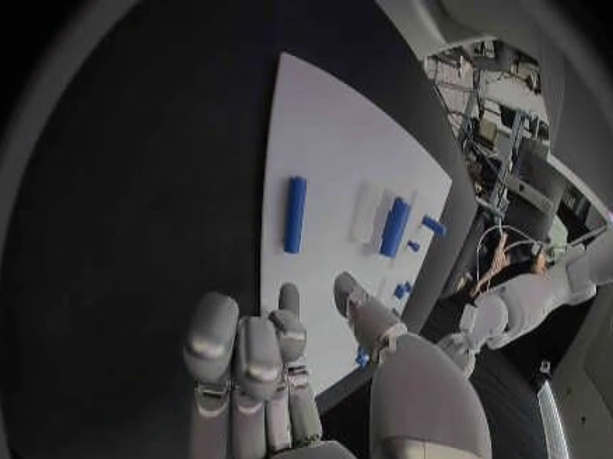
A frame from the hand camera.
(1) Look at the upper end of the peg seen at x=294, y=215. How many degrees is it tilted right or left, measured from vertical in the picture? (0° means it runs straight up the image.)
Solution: 5° right
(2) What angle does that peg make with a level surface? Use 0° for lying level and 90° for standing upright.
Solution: 5°
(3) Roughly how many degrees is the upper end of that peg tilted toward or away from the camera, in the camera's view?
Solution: 9° toward the camera
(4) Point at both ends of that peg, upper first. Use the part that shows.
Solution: x=298, y=176 and x=291, y=253
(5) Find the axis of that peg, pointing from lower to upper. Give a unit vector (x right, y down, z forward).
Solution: x=0.12, y=-0.97, z=-0.19
